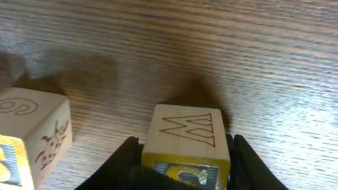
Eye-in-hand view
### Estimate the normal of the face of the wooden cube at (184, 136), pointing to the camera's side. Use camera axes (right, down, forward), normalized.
(0.04, -0.86, -0.51)

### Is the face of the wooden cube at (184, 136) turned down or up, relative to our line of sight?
up

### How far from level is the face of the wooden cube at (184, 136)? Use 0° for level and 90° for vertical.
89°

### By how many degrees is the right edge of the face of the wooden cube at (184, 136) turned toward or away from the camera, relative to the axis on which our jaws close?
away from the camera by 3°

